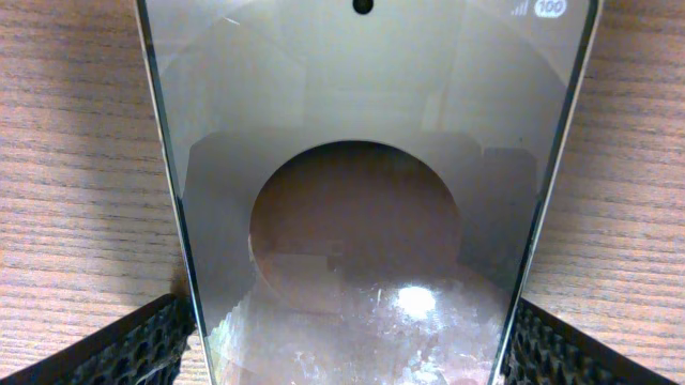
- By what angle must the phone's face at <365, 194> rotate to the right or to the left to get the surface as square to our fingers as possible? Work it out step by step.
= Normal (right, down, forward): [-0.02, 0.39, -0.92]
Fingers: [0.01, -0.44, 0.90]
Result: turn it right by 1 degree
